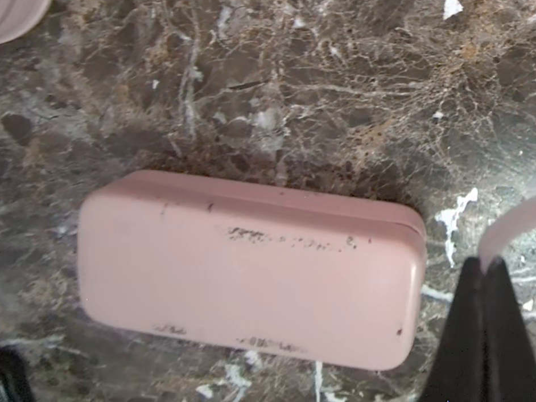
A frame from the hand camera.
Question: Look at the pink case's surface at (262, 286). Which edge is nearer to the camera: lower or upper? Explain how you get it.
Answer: Normal (right, down, forward): x=-0.45, y=0.43, z=-0.78
Result: upper

